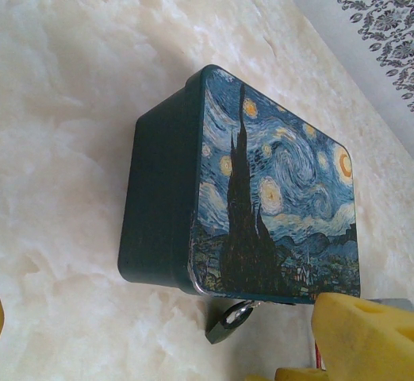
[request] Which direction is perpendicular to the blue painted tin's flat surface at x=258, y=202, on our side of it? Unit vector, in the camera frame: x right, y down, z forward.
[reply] x=0.69, y=-0.17, z=-0.70
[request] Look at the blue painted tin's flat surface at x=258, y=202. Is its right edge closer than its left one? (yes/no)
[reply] No.
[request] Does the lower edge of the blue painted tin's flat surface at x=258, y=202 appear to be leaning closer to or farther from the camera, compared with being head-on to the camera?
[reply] Closer to the camera.
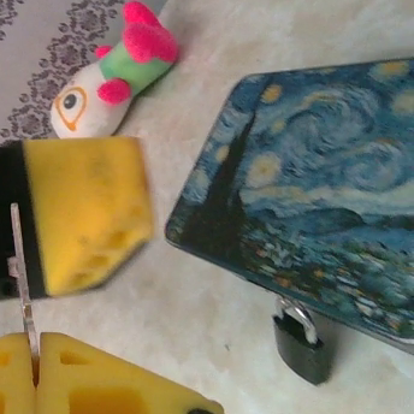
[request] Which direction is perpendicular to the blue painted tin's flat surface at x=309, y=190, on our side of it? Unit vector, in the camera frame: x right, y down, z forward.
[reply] x=-0.66, y=-0.41, z=-0.63
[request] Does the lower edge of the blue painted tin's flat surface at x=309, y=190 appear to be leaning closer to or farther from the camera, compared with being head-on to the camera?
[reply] Closer to the camera.
